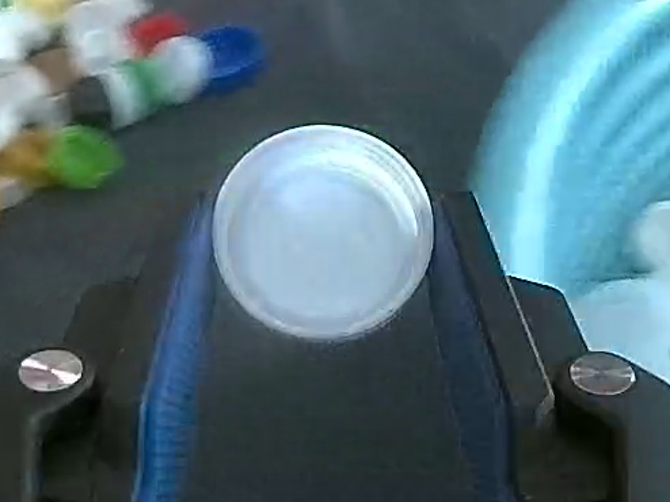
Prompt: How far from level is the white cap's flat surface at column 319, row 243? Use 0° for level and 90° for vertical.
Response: 23 degrees

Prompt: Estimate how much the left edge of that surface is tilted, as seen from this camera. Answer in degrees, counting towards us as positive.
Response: -4

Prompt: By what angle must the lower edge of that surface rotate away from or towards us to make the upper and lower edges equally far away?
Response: Turn it 10 degrees away from us

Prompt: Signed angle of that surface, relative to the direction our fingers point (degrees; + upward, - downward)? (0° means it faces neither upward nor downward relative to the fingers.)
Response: 42

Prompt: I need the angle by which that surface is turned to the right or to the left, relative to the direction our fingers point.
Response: 6 degrees left

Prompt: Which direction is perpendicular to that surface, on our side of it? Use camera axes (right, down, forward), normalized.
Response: (-0.05, -0.17, -0.98)

